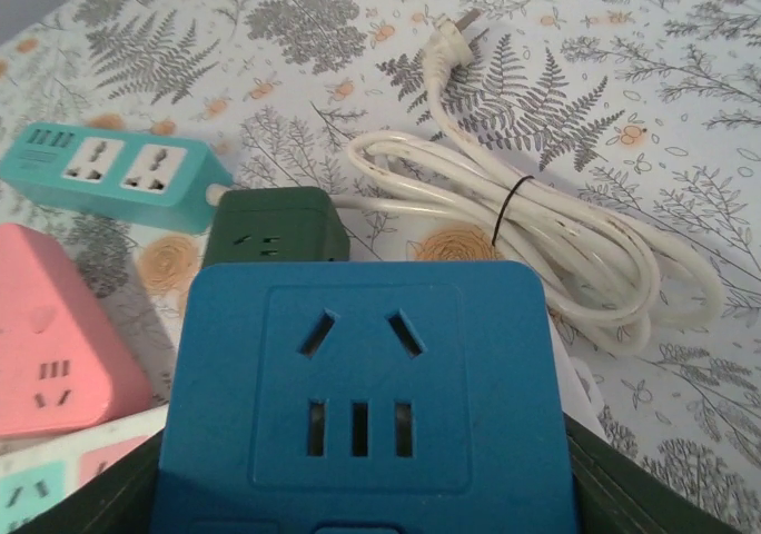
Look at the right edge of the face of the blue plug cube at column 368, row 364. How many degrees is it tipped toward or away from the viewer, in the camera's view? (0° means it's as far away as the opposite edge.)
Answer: 2° toward.
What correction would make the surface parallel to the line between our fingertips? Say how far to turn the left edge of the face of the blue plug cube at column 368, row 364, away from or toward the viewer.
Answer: Turn it 1° toward the viewer.
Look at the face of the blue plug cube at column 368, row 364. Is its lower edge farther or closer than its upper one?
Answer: Closer.
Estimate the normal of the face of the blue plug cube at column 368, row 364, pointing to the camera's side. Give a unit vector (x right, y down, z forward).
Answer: [-0.01, -0.41, -0.91]
